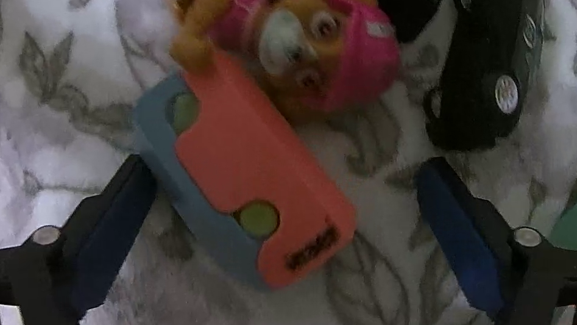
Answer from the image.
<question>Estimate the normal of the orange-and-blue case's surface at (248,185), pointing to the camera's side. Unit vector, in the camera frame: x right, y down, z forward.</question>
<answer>x=-0.14, y=0.08, z=-0.99</answer>
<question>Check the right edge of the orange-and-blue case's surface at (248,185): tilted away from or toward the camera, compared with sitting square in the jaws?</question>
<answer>Toward the camera</answer>
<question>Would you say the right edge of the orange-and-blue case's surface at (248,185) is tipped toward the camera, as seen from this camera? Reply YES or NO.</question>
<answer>YES</answer>
